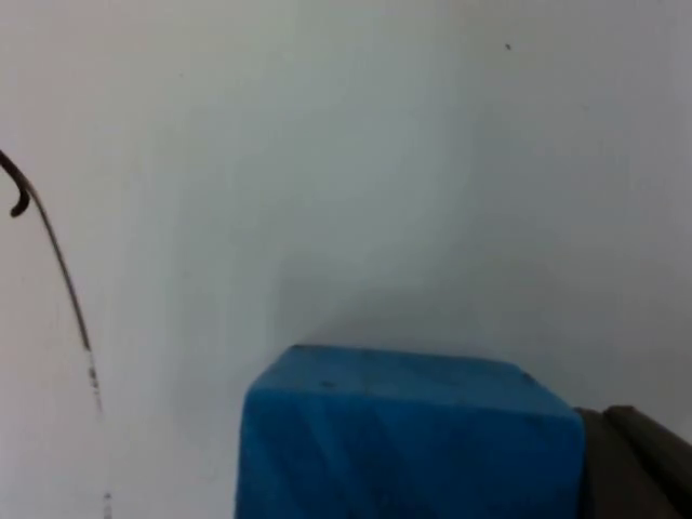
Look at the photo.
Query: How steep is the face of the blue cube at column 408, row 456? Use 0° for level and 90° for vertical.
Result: 5°
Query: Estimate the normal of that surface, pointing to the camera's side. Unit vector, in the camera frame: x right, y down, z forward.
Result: (-0.07, -0.10, -0.99)
